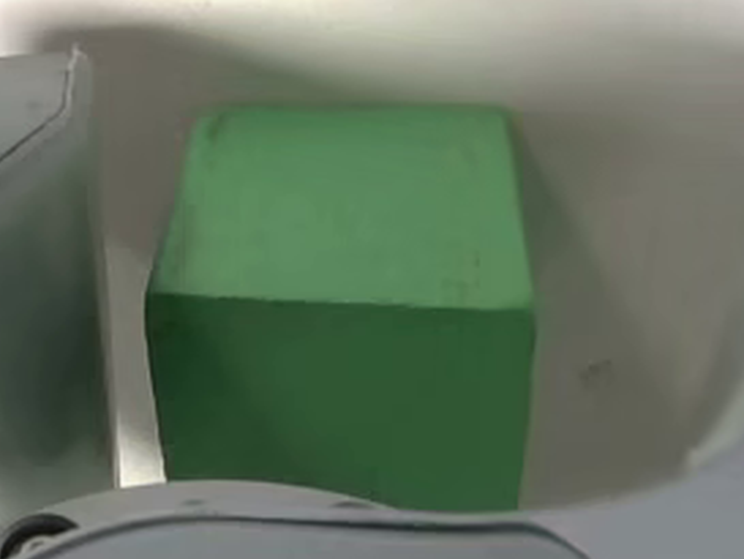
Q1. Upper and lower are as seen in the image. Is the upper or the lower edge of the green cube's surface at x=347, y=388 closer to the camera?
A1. the upper edge

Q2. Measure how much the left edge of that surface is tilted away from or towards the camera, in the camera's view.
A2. away from the camera by 3 degrees

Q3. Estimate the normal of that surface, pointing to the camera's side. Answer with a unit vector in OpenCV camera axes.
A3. [-0.01, 0.55, -0.84]

